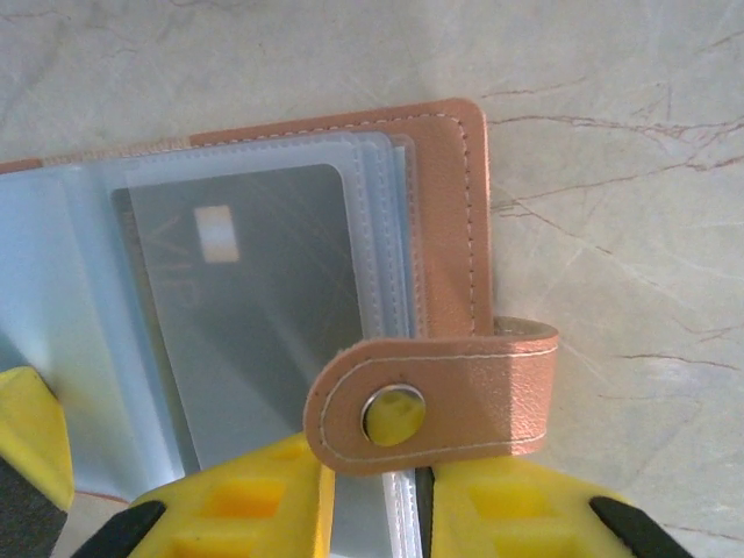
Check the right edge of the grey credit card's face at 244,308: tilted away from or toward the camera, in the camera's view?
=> toward
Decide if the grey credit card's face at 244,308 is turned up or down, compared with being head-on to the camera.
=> down
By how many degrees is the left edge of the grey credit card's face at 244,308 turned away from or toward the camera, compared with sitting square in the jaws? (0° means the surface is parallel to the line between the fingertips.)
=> away by 19°
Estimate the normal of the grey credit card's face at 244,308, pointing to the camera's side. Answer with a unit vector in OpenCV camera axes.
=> (-0.32, 0.33, -0.89)
